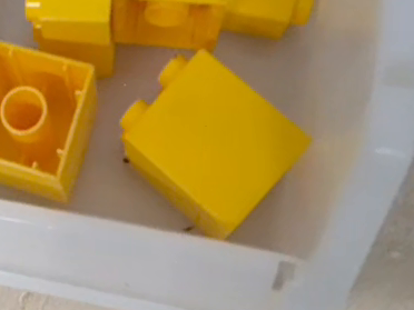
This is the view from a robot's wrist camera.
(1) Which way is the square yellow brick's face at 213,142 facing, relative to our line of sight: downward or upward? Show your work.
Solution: Normal (right, down, forward): (0.09, -0.21, -0.97)
Result: Up
